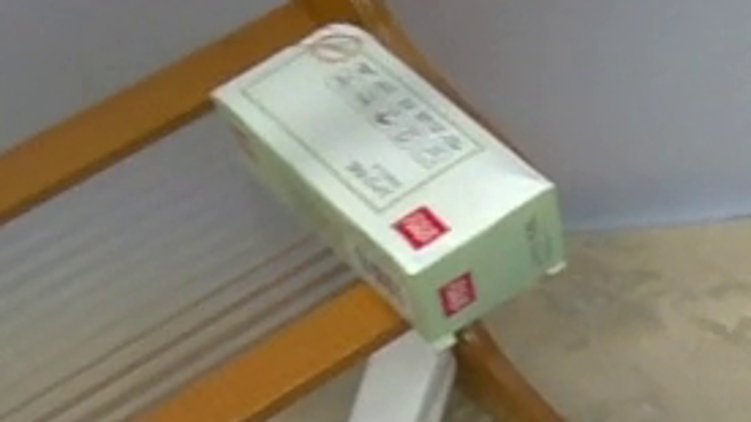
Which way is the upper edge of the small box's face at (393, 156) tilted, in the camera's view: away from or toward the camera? Away
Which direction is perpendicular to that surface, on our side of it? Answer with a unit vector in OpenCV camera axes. (-0.18, -0.71, -0.68)
